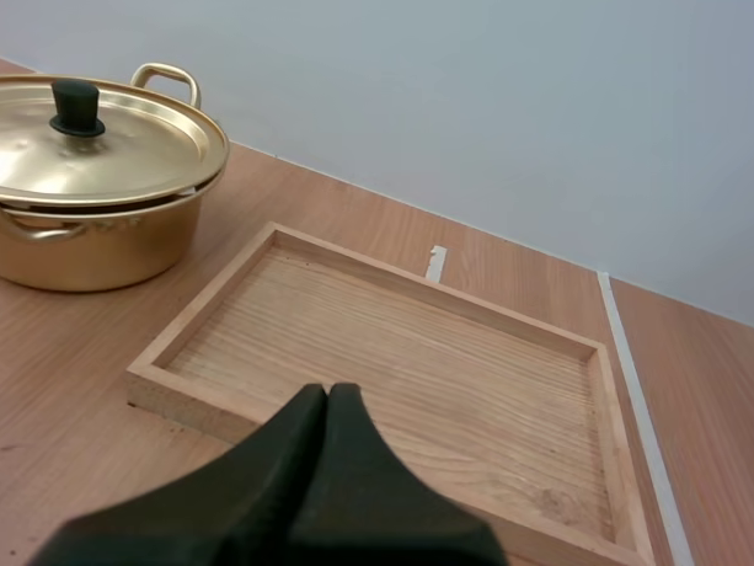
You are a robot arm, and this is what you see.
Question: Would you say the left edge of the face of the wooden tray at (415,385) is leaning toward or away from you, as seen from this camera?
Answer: toward me

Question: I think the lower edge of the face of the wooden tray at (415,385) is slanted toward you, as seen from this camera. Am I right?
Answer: yes

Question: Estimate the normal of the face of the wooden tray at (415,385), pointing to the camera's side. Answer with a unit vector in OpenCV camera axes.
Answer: (0.25, -0.76, -0.61)

